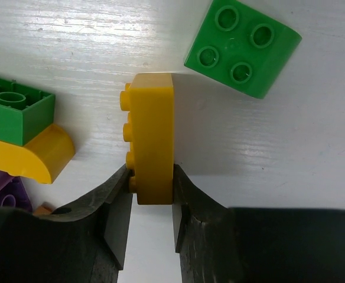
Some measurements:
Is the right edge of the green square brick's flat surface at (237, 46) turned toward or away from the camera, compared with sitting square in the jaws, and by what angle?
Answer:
toward by 4 deg
